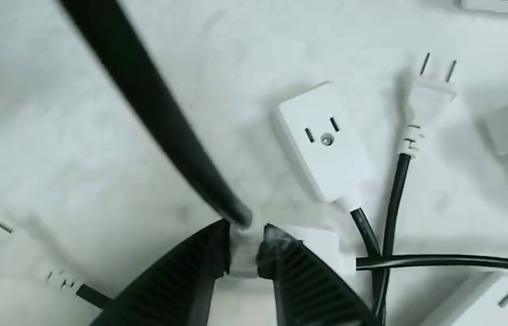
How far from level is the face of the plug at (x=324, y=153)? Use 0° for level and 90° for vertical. 10°
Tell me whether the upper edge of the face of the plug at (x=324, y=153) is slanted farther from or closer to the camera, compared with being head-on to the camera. farther from the camera
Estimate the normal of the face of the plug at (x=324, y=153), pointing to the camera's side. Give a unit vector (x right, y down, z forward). [-0.01, -0.26, -0.97]
